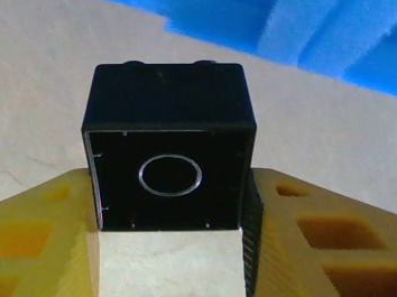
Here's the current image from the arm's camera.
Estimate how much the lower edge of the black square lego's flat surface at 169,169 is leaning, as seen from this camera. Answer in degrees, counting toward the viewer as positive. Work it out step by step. Normal (right, down, forward): [0.06, 0.69, -0.72]
Result: -46
